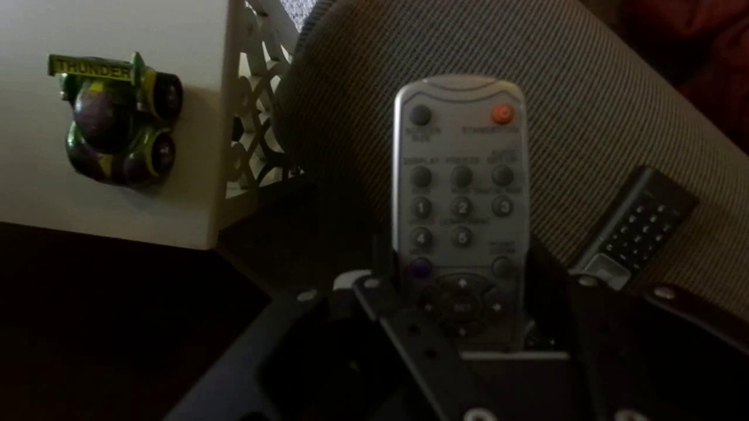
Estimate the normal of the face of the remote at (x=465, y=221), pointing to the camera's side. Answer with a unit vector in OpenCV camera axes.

x=-0.02, y=0.01, z=-1.00

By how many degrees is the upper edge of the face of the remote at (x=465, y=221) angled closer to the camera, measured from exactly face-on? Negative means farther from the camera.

2

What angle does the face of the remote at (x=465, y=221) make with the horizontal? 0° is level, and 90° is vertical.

6°

